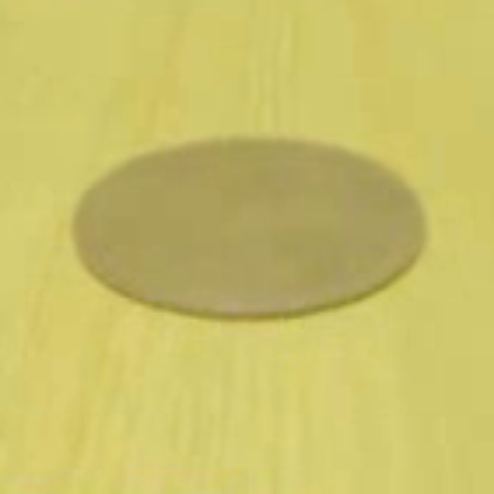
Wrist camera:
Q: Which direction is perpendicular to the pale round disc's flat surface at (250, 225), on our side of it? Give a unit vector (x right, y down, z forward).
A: [0.00, -0.84, -0.55]
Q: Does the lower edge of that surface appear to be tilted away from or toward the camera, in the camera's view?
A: Toward the camera.
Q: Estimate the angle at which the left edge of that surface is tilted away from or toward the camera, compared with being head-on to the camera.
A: 0 degrees.
